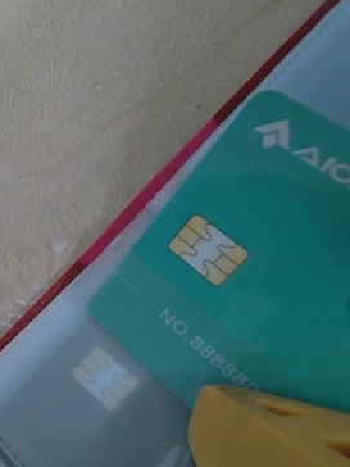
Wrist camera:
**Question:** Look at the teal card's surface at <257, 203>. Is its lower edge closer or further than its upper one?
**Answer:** closer

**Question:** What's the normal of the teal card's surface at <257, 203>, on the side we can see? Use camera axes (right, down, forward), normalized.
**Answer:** x=-0.16, y=-0.31, z=-0.94

